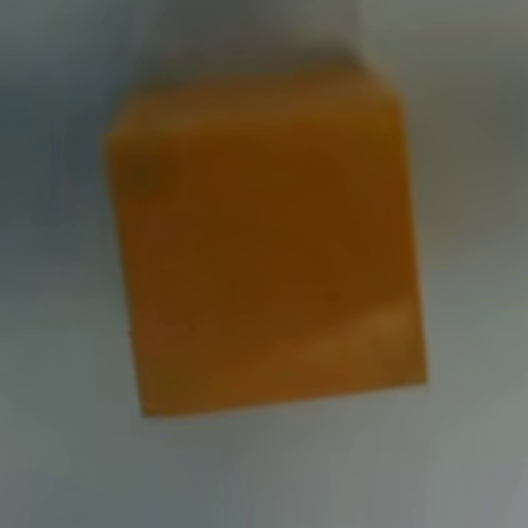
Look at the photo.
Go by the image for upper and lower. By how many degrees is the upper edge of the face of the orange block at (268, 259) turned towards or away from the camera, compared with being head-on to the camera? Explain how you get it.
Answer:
Normal (right, down, forward): [0.03, 0.27, -0.96]
Result: Towards by 15 degrees
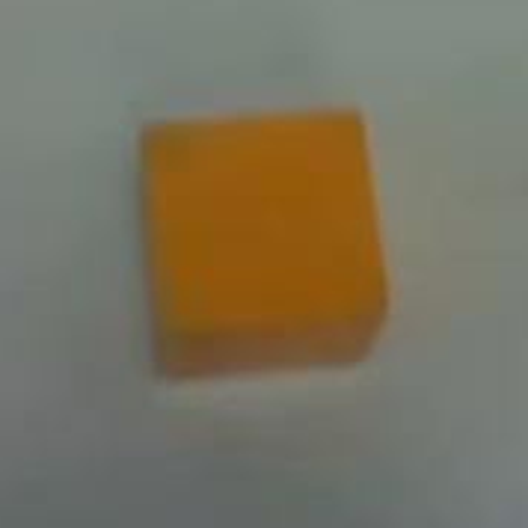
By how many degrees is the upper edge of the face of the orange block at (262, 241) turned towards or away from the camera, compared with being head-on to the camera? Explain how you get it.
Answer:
Normal (right, down, forward): [0.06, -0.32, -0.94]
Result: Away by 20 degrees
